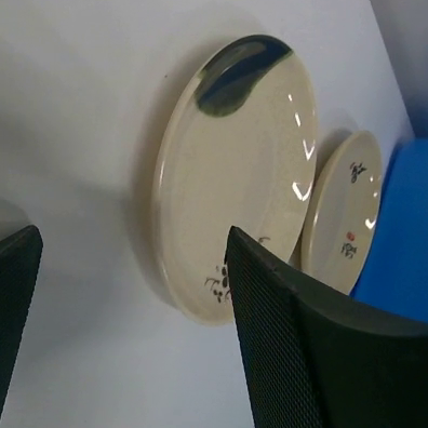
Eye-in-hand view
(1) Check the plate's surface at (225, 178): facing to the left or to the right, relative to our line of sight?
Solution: right
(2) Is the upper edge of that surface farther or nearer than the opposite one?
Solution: nearer
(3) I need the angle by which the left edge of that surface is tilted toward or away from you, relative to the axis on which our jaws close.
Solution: 45 deg toward
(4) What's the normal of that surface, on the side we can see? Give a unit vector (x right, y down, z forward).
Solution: (0.80, 0.23, -0.56)
